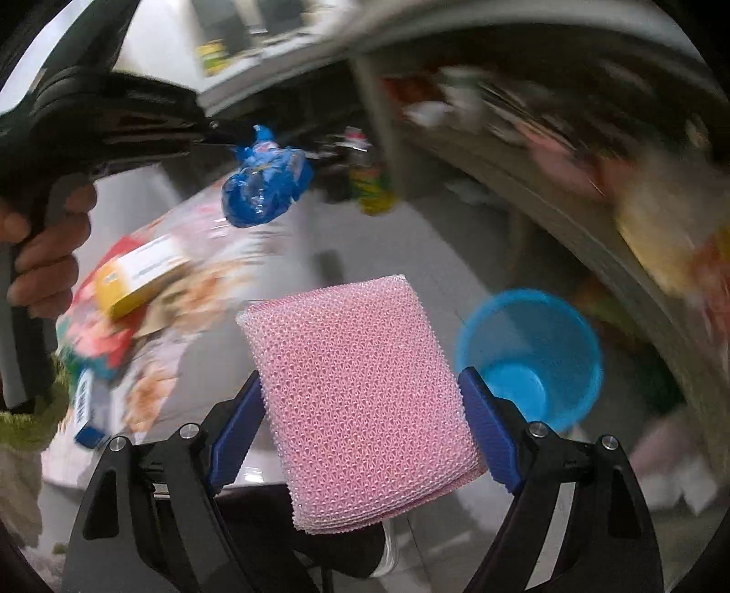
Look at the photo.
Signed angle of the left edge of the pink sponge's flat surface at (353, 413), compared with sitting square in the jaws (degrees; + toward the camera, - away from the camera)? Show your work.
Normal (right, down, forward): (0.13, -0.52, -0.84)
Line between the fingertips: (1.00, 0.00, 0.02)
Result: 7
